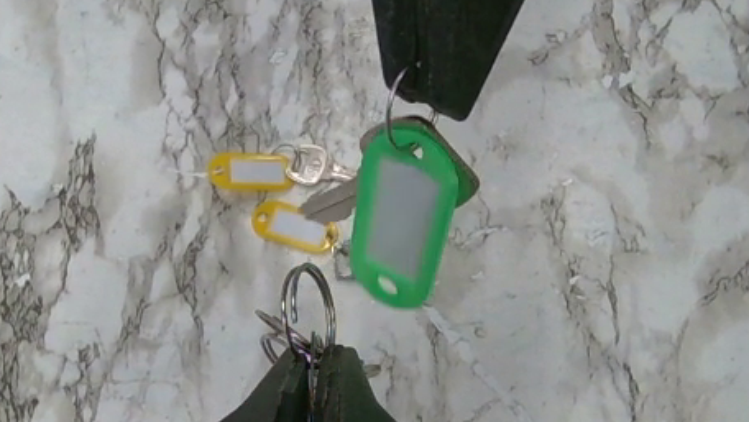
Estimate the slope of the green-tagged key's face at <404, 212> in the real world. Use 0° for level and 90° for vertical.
42°

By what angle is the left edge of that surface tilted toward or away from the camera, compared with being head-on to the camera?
18° away

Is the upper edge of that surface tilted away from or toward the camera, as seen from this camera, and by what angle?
19° toward

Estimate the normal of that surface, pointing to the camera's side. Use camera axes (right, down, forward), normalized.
[-0.33, 0.31, -0.89]

